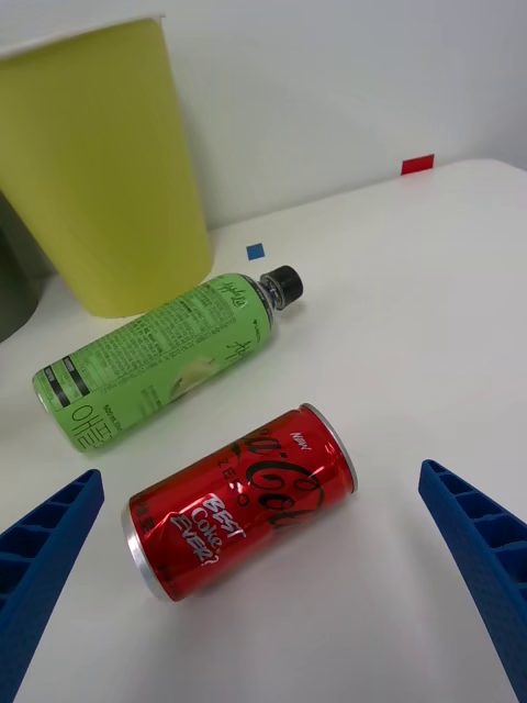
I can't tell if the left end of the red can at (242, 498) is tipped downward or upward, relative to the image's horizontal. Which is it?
Downward.
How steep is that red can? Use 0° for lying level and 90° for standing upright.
2 degrees.
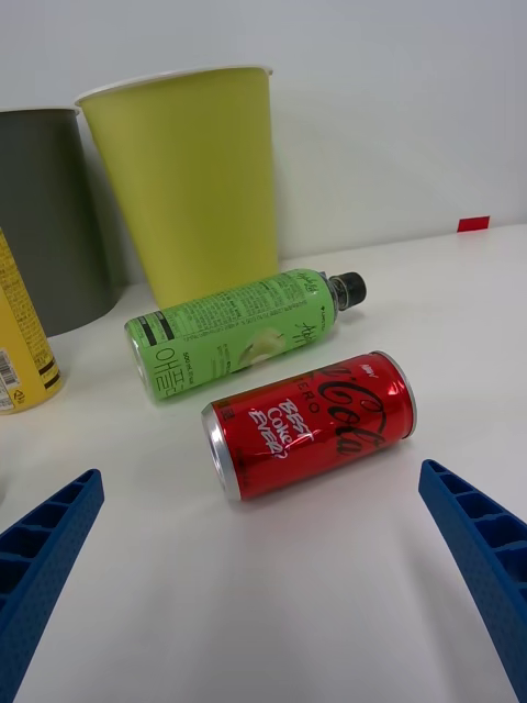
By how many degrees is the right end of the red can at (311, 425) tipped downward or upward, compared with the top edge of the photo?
20 degrees upward.
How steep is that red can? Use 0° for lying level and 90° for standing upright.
0 degrees.
